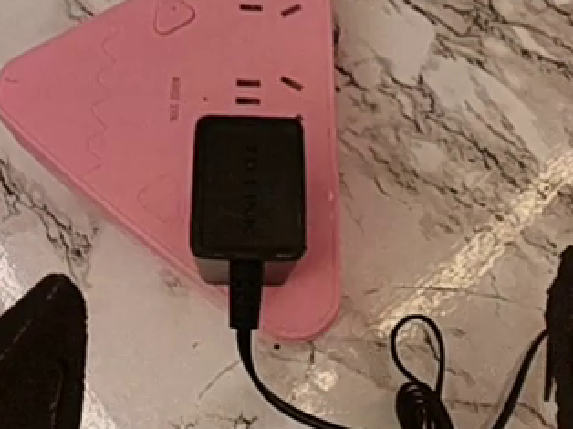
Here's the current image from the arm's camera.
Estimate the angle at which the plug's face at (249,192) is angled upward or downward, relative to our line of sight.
upward by 18°
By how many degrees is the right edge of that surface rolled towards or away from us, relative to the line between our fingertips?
away from us by 4°
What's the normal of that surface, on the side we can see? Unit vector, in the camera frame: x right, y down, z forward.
x=0.04, y=-0.27, z=-0.96
